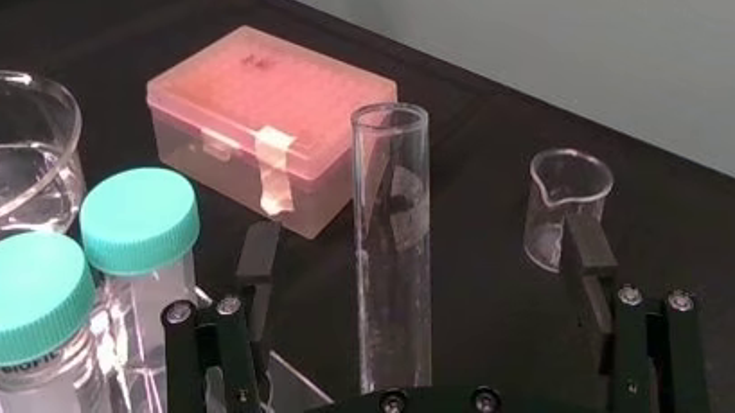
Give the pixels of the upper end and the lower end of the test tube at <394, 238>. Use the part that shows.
<390, 103> and <399, 390>

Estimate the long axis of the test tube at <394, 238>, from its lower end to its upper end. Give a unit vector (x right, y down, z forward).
(-0.04, -0.88, -0.48)

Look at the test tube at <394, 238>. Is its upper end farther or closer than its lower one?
Closer.

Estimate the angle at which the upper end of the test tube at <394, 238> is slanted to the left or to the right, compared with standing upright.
To the left by 4°.

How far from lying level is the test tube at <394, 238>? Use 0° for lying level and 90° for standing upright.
73°.

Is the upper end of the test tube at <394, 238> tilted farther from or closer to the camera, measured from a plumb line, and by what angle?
Farther from the camera by 17°.

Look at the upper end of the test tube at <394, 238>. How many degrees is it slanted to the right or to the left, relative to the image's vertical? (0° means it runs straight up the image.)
To the left by 2°.

